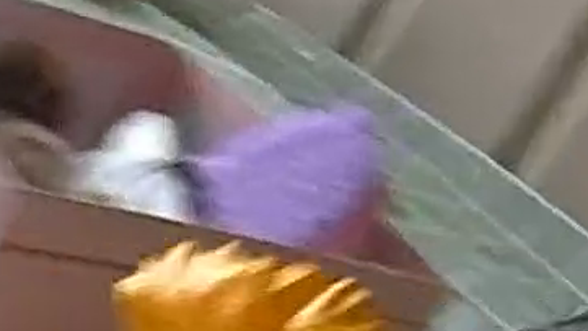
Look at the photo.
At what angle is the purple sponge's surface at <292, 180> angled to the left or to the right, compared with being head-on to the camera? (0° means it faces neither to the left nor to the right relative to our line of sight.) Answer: 8 degrees left
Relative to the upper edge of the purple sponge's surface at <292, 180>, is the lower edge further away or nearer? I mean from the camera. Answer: nearer
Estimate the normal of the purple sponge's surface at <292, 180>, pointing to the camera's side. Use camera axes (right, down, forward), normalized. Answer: [-0.09, -0.71, -0.69]
